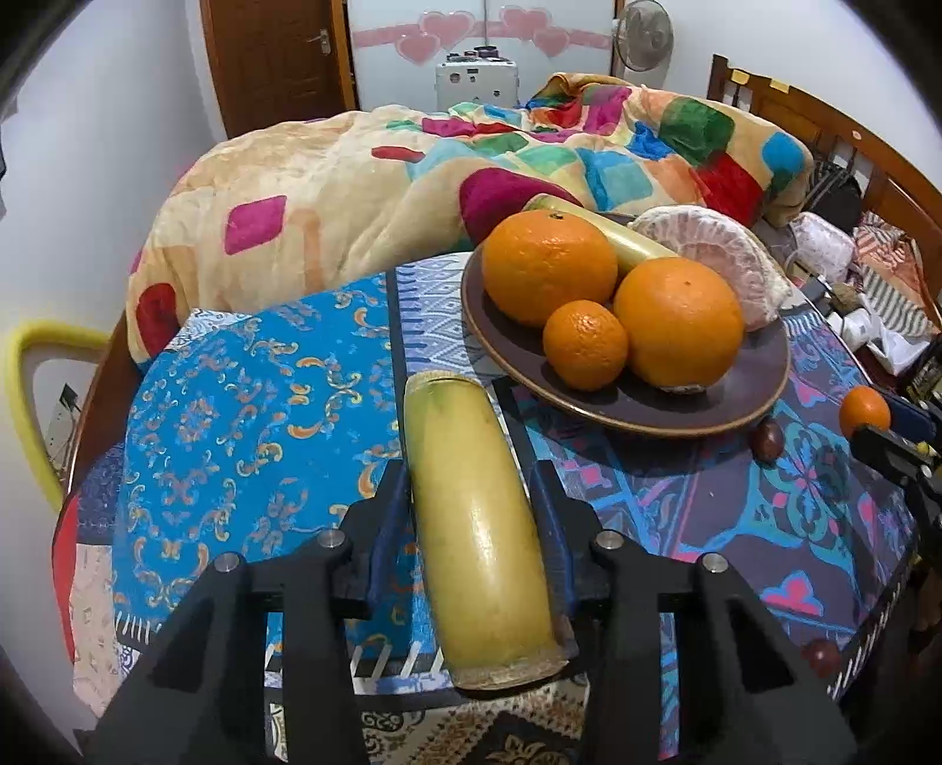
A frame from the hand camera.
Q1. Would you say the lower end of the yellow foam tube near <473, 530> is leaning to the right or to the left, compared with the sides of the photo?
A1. To the right

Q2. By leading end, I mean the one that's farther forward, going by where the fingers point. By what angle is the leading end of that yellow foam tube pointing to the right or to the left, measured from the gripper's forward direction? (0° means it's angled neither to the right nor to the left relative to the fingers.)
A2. 15 degrees to the left

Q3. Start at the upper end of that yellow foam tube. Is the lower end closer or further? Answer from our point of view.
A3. Closer

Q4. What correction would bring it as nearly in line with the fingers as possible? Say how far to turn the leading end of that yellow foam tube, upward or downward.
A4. Turn it 32 degrees downward

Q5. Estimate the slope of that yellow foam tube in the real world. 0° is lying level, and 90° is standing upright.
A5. 3 degrees

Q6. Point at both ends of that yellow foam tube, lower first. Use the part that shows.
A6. <517, 685> and <434, 370>

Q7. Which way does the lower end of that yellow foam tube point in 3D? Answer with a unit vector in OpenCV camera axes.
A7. [0.23, 0.72, -0.66]

